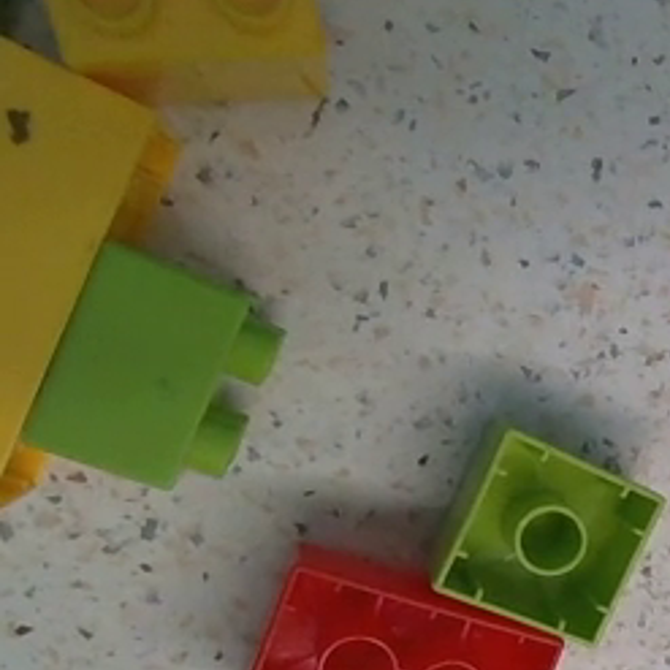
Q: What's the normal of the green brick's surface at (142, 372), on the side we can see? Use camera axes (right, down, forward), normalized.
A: (-0.01, 0.03, -1.00)
